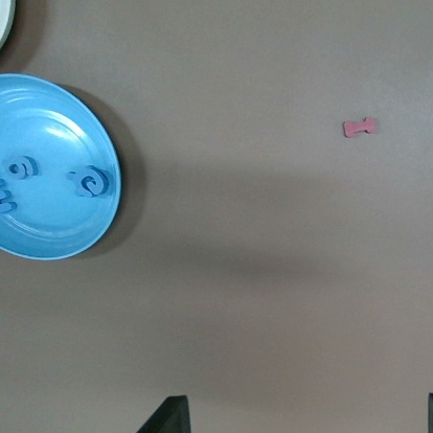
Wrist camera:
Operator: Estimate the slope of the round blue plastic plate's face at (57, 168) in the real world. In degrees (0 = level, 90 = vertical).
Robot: 1 degree
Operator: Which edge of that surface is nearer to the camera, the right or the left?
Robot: Right
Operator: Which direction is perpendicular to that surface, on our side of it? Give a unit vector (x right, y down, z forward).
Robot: x=-0.31, y=0.15, z=-0.94
